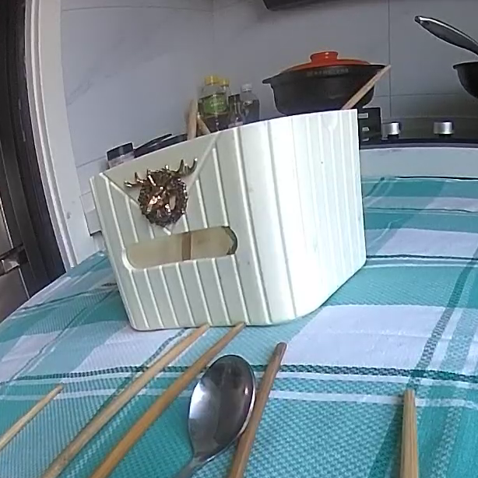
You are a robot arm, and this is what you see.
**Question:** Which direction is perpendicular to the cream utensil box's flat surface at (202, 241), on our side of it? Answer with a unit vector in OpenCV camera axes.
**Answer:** [-0.53, 0.32, -0.79]

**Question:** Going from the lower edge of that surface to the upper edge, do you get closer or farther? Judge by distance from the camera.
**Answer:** closer

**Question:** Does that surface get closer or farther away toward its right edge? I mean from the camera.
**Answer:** closer

